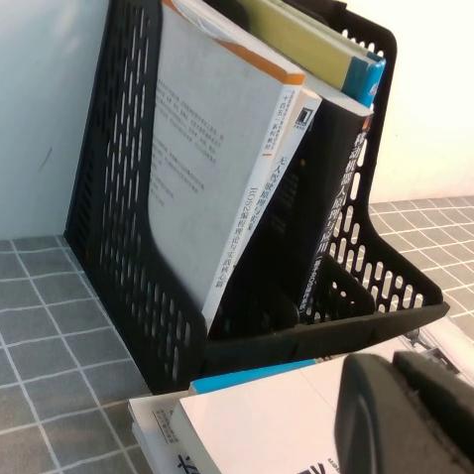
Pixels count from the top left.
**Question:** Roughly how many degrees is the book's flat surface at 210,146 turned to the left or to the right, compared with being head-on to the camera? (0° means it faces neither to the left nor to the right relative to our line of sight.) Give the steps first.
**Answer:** Normal (right, down, forward): [-0.78, 0.09, -0.62]
Result: 54 deg left

